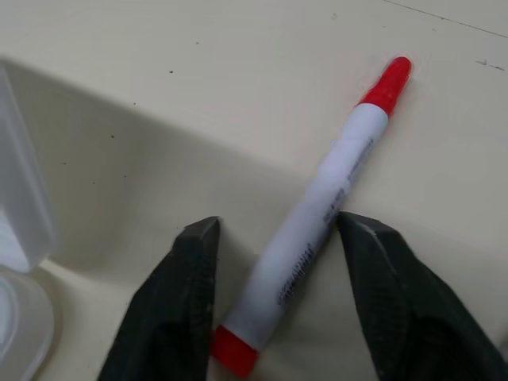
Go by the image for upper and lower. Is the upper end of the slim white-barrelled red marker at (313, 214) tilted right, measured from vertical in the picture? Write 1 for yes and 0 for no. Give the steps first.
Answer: Ends: upper (404, 57); lower (224, 366)
Result: 1
